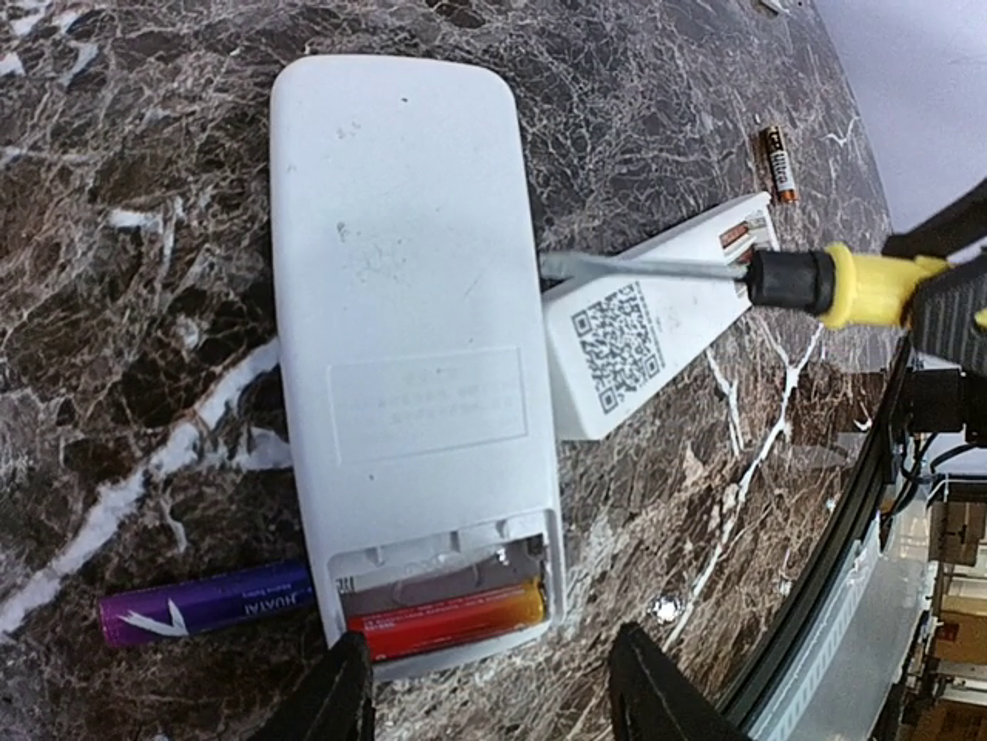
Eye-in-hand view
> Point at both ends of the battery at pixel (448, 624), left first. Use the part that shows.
(351, 642) and (544, 600)
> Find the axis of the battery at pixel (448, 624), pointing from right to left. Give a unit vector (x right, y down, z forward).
x=-0.90, y=0.04, z=-0.43
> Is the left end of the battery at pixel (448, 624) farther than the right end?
nope
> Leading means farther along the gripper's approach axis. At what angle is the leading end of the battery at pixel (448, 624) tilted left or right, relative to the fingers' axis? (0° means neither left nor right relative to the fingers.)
right by 66 degrees
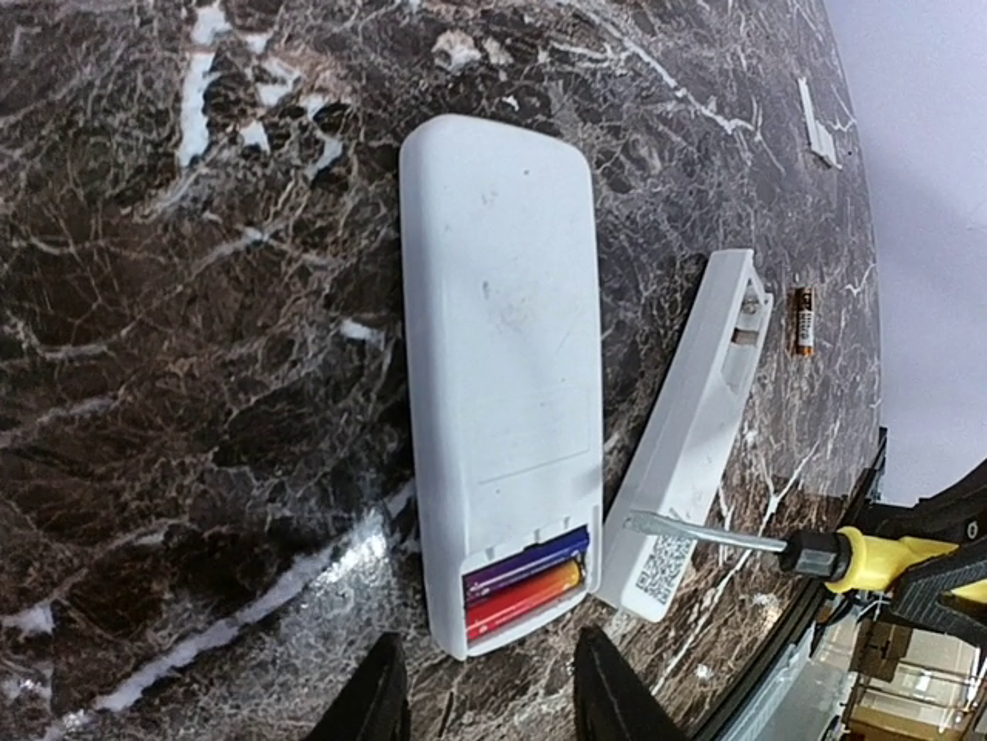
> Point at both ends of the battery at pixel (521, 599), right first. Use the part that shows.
(580, 568) and (461, 627)
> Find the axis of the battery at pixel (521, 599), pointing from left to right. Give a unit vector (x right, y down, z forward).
x=0.78, y=-0.14, z=0.61
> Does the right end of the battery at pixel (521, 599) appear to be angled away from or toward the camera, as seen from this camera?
away
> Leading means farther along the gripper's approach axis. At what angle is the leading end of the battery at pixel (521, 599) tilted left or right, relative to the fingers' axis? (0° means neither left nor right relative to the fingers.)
right by 53 degrees
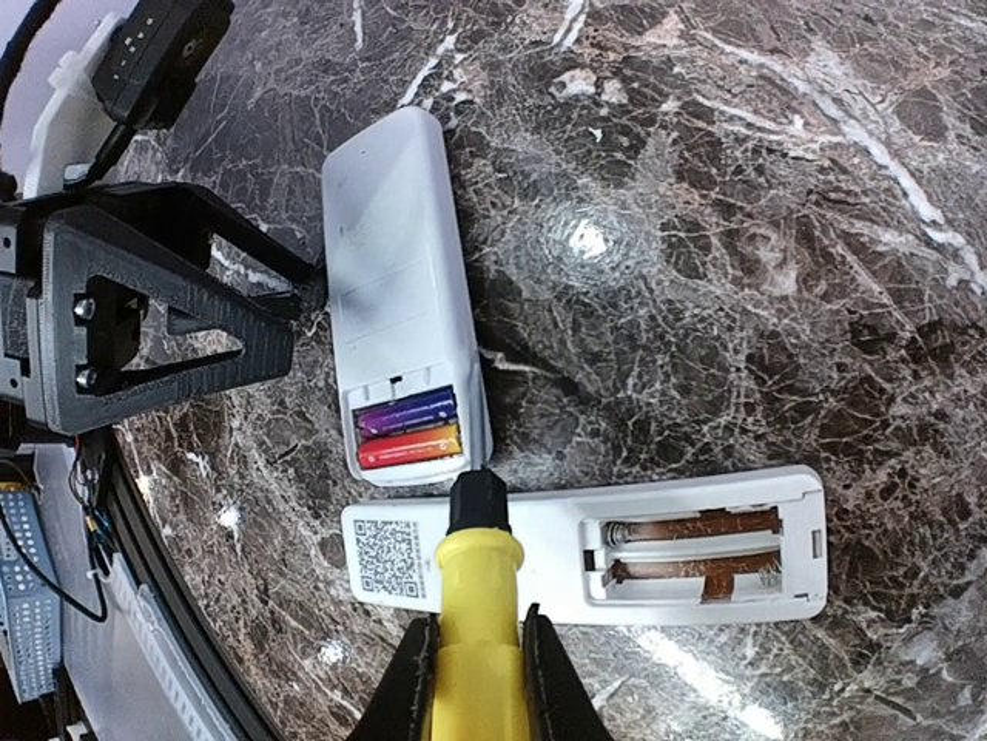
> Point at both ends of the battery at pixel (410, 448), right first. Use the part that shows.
(461, 439) and (359, 457)
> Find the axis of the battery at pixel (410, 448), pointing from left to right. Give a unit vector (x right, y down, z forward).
x=0.87, y=-0.23, z=-0.44
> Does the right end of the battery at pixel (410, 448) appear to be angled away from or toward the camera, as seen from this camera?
toward
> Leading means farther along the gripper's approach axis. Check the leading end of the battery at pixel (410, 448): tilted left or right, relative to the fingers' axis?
left
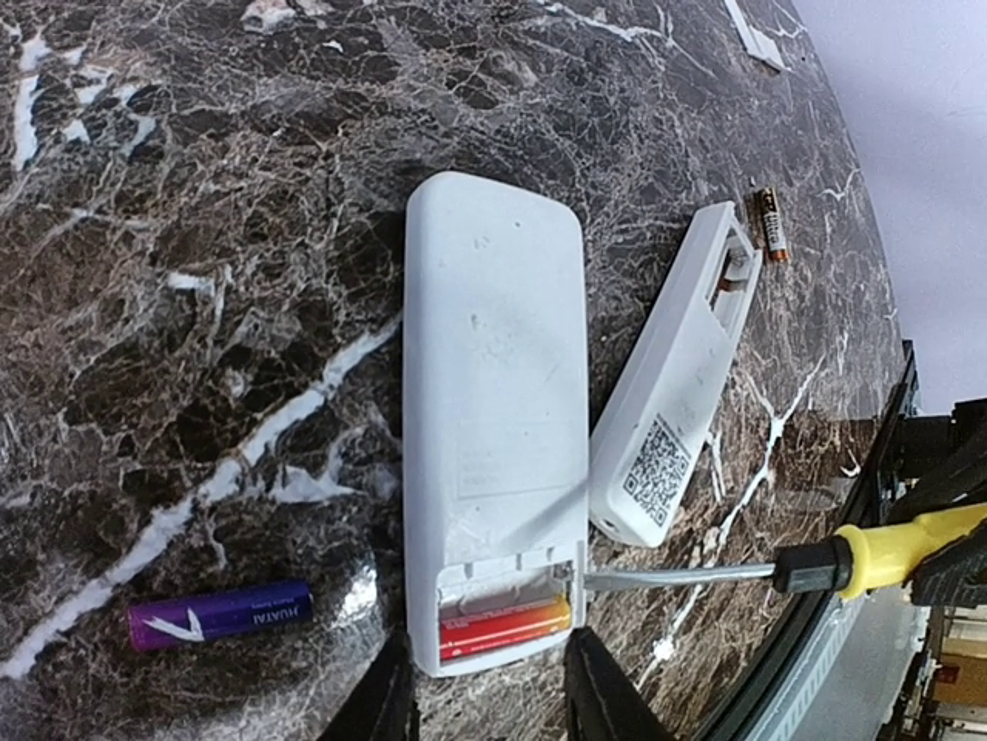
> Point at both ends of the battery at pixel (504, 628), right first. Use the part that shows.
(571, 610) and (436, 642)
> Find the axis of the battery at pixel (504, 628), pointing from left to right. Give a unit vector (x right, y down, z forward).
x=0.85, y=0.04, z=0.52
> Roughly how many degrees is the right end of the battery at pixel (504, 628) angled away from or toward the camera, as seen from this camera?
away by 31 degrees
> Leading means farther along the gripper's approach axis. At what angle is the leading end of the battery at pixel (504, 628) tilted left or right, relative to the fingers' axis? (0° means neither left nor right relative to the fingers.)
right by 63 degrees
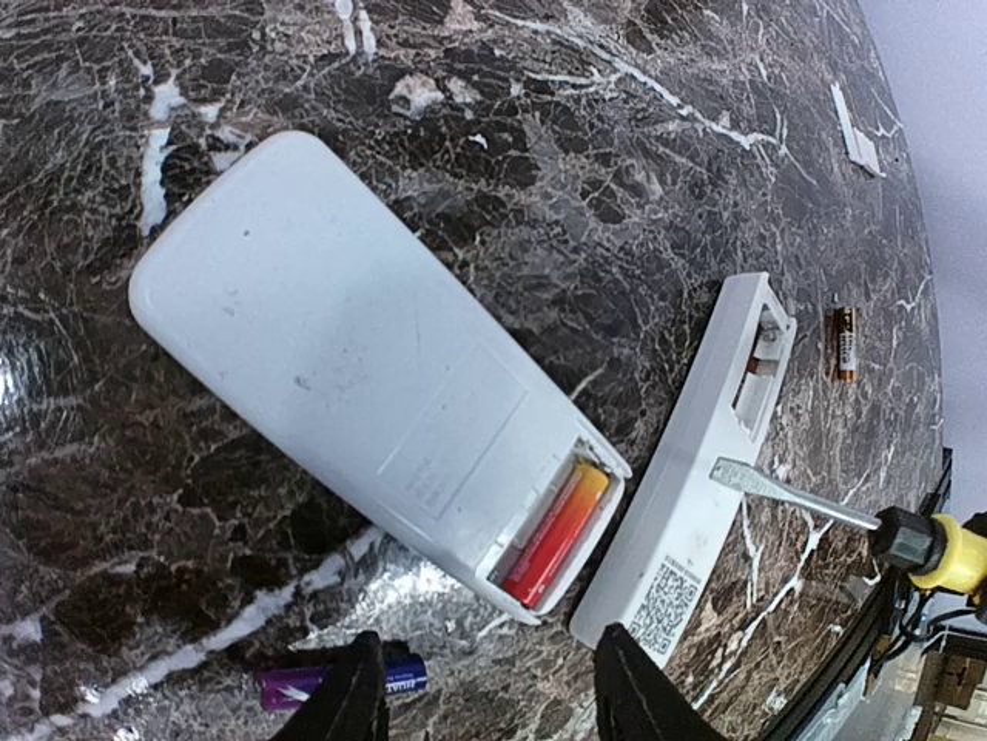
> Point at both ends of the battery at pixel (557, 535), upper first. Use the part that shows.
(598, 468) and (514, 600)
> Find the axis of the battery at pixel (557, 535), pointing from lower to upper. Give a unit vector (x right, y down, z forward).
x=0.55, y=-0.76, z=0.36
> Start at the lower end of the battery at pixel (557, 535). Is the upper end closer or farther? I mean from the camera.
farther
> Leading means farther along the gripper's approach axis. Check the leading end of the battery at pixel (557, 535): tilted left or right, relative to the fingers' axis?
right
